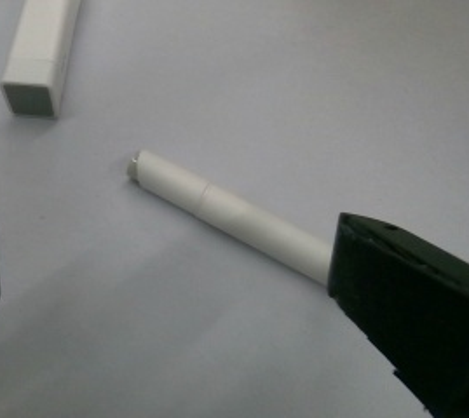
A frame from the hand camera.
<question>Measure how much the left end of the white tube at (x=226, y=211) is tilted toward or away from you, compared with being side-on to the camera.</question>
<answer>6° toward me</answer>
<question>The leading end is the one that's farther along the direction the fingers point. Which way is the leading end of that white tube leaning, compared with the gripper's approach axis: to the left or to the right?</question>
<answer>to the left</answer>
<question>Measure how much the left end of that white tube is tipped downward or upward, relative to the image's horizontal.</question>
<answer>28° upward</answer>
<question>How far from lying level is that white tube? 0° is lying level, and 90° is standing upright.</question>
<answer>4°</answer>
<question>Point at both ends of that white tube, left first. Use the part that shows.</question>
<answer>(x=131, y=161) and (x=335, y=269)</answer>
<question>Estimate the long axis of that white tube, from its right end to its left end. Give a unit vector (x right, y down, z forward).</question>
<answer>x=-0.87, y=-0.48, z=-0.12</answer>
